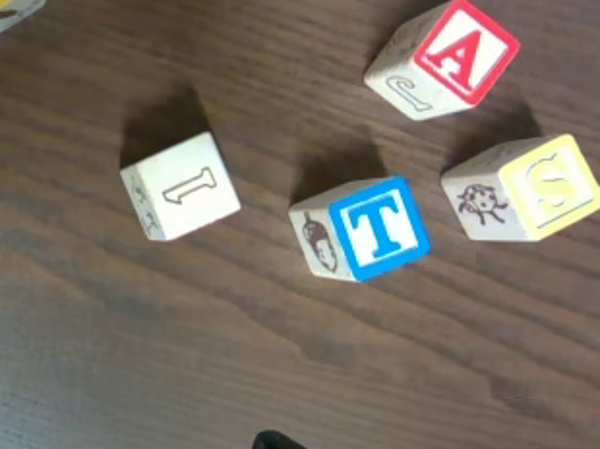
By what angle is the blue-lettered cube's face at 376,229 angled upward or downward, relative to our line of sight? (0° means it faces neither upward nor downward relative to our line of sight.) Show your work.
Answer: Normal (right, down, forward): x=0.43, y=0.00, z=-0.90
Result: Downward by 1 degree.
